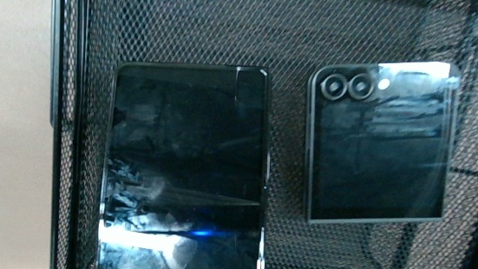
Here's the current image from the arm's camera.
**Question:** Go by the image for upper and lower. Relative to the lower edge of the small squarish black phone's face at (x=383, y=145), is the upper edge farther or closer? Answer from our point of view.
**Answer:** Closer.

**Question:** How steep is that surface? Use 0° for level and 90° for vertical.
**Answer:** 2°.

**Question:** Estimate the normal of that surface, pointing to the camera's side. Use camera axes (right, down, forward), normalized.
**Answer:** (0.05, 0.10, -0.99)

